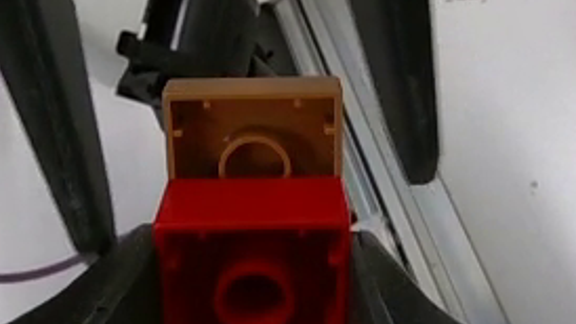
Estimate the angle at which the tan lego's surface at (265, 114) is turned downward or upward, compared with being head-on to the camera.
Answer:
18° down
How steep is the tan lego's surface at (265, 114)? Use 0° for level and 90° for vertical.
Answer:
54°
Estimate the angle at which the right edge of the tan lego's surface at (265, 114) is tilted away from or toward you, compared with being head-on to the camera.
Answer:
3° toward
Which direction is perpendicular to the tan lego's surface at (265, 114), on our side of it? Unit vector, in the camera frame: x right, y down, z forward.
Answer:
x=-0.02, y=0.37, z=-0.93
